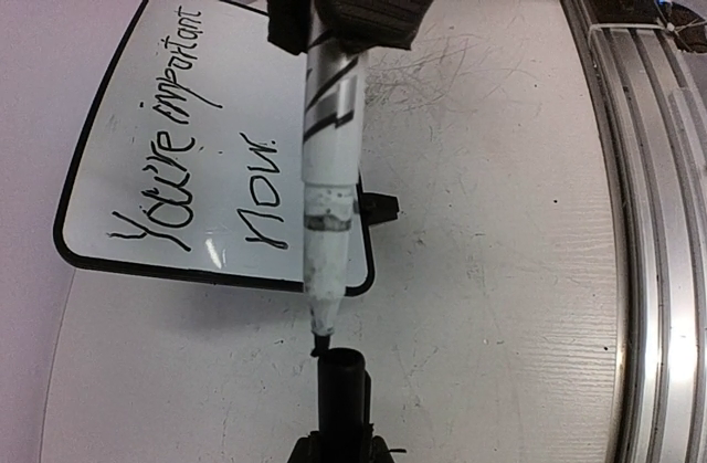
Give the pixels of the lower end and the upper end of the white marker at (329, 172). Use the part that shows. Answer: (322, 338) and (338, 6)
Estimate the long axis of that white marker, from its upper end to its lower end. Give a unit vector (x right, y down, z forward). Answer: x=-0.07, y=0.93, z=0.35
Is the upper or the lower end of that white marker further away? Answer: lower
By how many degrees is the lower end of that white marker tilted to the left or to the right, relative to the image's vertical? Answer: 3° left
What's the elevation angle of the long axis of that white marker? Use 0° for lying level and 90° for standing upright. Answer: 39°
